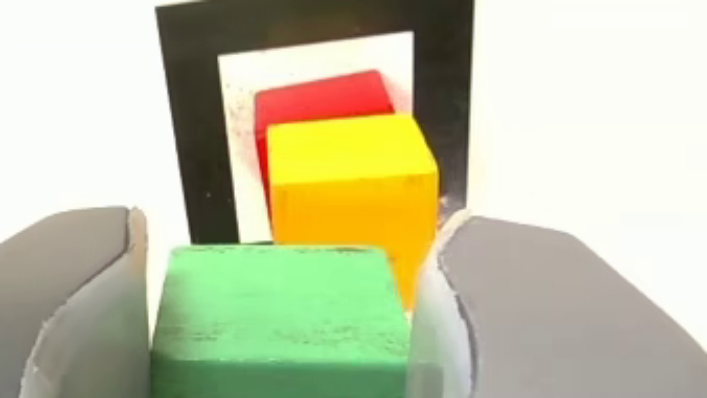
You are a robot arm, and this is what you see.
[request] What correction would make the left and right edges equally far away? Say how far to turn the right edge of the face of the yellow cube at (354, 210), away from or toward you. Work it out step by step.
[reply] Normal (right, down, forward): (0.11, 0.44, -0.89)
Result: Turn it toward me by 7°
